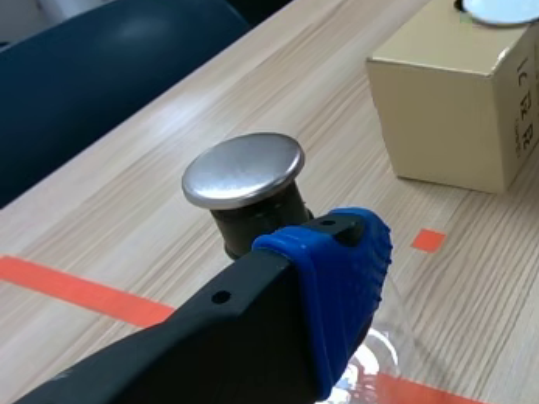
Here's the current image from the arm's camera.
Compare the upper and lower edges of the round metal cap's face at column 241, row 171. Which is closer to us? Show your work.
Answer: Normal (right, down, forward): (-0.31, -0.75, -0.59)
Result: the lower edge
